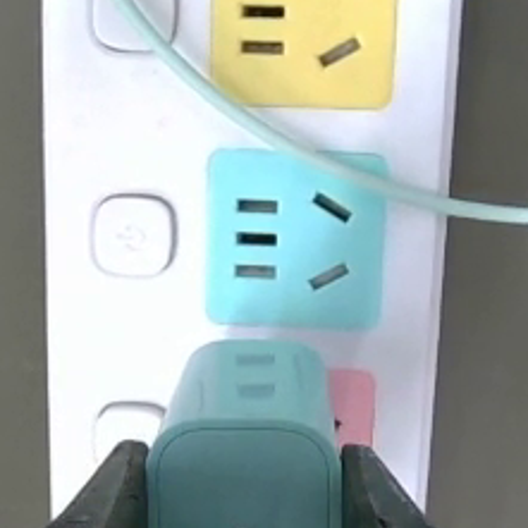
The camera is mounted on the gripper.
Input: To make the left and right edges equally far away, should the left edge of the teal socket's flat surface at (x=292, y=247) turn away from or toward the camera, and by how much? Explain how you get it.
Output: Normal (right, down, forward): x=-0.08, y=0.12, z=-0.99
Result: turn it 3° toward the camera
